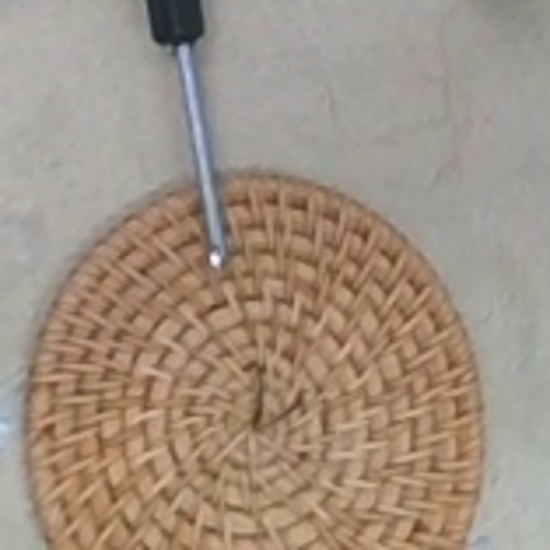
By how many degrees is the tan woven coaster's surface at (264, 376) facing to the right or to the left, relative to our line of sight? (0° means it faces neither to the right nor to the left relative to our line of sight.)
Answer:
9° right
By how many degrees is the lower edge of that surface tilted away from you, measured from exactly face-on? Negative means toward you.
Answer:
5
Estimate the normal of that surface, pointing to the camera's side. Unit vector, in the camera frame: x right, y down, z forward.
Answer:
[0.17, 0.02, -0.99]
